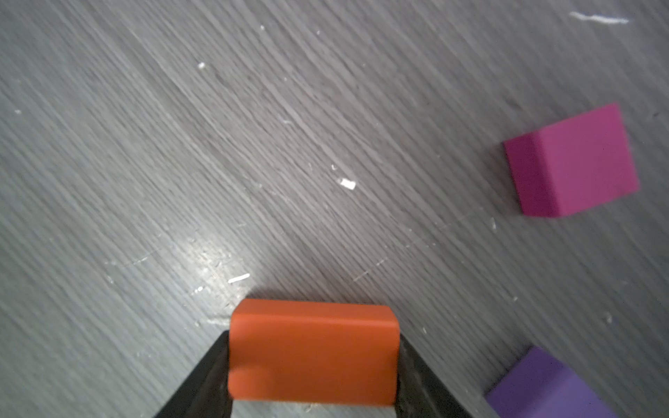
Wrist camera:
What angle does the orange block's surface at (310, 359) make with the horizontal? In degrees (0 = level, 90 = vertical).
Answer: 1 degree
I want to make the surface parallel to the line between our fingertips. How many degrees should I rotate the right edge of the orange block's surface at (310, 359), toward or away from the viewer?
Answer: turn it away from the viewer by 2 degrees
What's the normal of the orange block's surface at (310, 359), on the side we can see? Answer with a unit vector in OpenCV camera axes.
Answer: [0.03, 0.02, -1.00]
